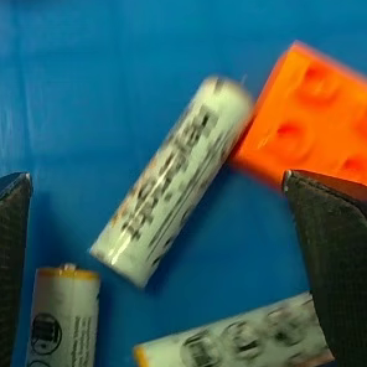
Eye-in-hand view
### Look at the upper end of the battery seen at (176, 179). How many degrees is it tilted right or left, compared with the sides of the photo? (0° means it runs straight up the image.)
Right by 33 degrees.

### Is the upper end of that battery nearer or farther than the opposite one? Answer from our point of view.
Farther.

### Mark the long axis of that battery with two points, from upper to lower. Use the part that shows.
(238, 85) and (115, 271)

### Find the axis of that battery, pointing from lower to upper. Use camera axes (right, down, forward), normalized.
[0.53, -0.82, 0.21]

